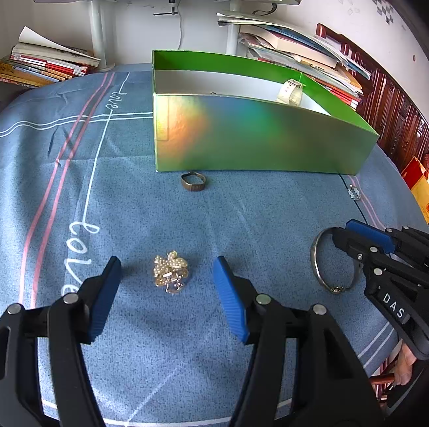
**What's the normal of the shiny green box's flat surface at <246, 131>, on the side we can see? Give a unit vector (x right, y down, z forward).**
(0.20, 0.83, -0.53)

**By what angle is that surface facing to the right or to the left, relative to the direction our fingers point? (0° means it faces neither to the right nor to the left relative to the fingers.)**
to the right by 5°

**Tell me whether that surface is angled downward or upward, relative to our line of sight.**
downward

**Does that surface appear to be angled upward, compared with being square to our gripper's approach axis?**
no

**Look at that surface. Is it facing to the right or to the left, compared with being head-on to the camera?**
to the right

